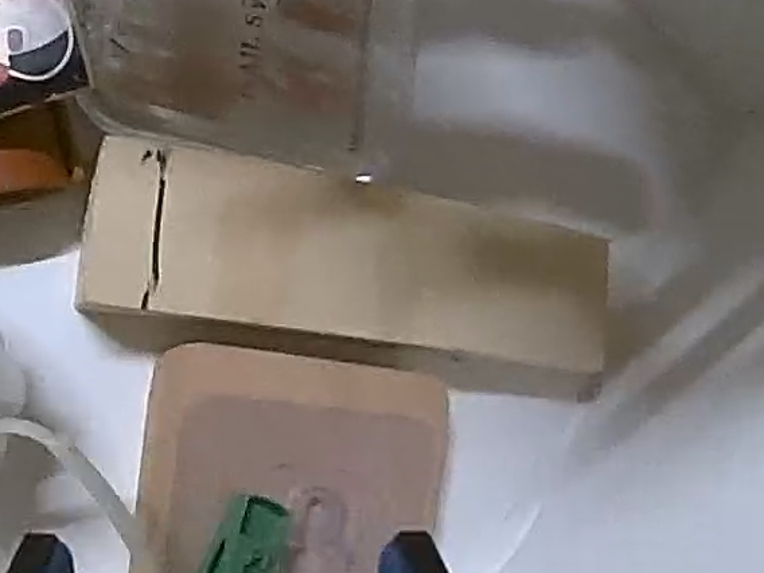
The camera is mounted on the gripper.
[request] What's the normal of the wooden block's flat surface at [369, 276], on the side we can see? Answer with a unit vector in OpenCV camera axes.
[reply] (0.47, -0.08, -0.88)
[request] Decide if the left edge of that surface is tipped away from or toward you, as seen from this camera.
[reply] toward
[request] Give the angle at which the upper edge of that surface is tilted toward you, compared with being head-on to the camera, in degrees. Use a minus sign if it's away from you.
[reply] -6
